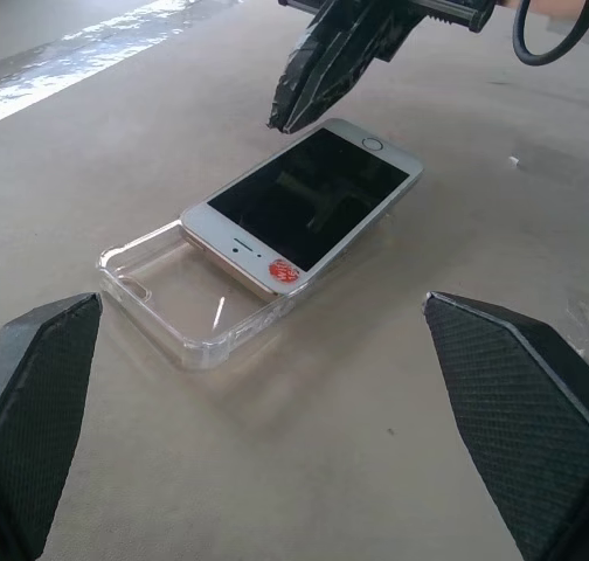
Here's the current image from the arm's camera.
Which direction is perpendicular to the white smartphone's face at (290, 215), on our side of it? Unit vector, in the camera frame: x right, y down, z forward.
(0.20, -0.59, -0.78)
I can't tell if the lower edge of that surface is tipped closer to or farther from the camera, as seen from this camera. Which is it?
Closer to the camera
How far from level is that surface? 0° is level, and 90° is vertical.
7°
